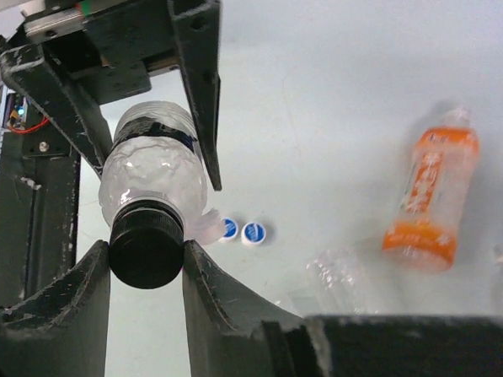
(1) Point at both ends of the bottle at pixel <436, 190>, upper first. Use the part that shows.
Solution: <459, 107> and <415, 268>
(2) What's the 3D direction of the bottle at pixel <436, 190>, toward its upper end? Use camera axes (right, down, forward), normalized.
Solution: (0.35, -0.84, 0.41)
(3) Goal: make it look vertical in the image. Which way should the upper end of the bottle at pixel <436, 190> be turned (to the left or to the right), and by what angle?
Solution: turn it to the left by 15 degrees
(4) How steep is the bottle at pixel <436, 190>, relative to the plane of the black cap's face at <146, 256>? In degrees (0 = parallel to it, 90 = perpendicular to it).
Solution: 33 degrees
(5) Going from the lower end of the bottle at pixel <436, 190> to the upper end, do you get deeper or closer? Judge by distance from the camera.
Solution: deeper
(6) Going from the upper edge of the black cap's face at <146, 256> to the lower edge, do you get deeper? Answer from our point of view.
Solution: yes
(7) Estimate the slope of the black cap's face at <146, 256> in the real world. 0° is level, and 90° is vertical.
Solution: 42 degrees
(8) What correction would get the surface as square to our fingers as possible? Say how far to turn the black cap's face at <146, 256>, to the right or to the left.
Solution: turn it to the left by 4 degrees
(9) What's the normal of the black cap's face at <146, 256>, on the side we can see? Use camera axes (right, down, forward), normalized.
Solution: (0.31, 0.34, -0.89)
